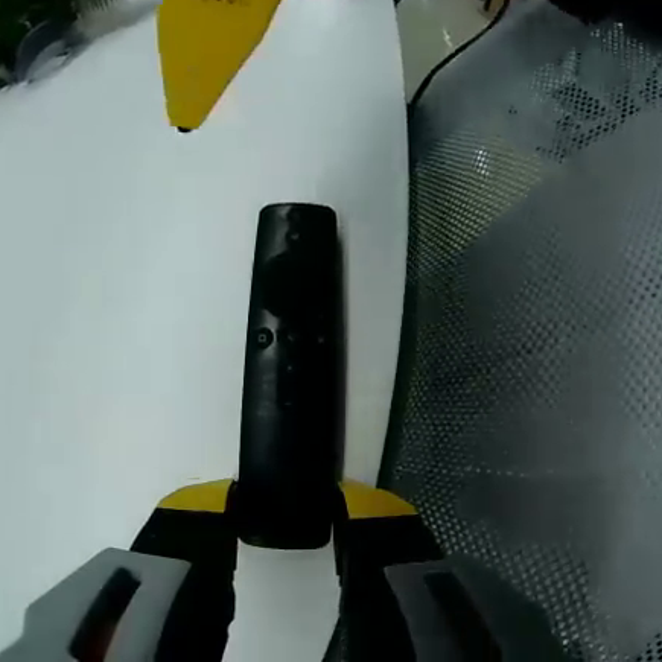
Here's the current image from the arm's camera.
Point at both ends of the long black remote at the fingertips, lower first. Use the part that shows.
(286, 548) and (299, 204)
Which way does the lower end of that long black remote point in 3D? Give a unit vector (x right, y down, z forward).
[0.00, 0.96, -0.27]
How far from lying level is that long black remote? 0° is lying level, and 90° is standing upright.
0 degrees
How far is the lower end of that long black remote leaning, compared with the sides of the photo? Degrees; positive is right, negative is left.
-2
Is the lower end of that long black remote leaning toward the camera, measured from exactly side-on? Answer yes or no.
yes
